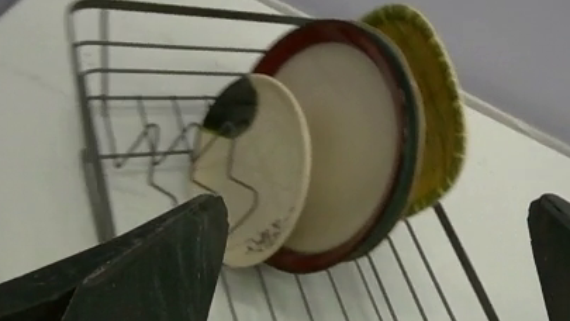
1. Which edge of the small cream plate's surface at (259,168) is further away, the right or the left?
Left
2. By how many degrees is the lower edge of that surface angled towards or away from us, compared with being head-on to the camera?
Towards by 8°
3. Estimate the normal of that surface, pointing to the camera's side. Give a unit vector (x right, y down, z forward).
x=-0.75, y=-0.09, z=-0.65
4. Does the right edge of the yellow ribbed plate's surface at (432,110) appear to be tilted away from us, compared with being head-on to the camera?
No
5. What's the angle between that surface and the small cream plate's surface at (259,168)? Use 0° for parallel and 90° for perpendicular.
5°
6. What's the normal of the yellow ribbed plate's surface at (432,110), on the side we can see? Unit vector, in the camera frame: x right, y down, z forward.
x=-0.79, y=-0.02, z=-0.62
